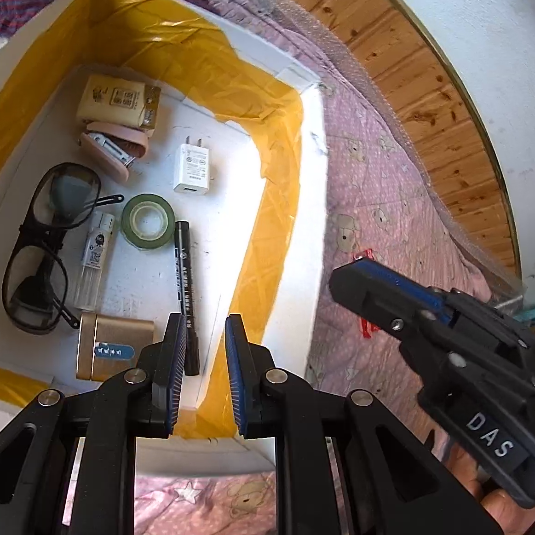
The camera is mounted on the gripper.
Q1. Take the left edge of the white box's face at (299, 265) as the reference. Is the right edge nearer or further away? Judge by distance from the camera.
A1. Nearer.

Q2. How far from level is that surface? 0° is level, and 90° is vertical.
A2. 86 degrees.

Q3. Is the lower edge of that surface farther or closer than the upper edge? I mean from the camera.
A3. Closer.

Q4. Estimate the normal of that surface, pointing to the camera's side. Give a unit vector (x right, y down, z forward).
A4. (-0.82, -0.28, -0.49)

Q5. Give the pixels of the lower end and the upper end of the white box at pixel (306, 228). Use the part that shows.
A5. (280, 372) and (314, 82)

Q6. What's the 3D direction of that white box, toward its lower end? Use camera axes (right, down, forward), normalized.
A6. (-0.18, 0.95, -0.24)

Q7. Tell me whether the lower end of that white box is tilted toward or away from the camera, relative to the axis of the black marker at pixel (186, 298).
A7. Toward the camera.

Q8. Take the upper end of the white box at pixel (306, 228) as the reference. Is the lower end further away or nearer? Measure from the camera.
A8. Nearer.

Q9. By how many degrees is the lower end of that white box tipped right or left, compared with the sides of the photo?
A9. Left by 7 degrees.

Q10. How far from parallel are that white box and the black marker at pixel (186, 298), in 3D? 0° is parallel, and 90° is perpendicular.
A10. 22 degrees.

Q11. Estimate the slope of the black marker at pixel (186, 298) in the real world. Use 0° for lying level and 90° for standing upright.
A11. 1 degree.

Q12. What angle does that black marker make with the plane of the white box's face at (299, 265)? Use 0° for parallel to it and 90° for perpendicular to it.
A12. 22 degrees.

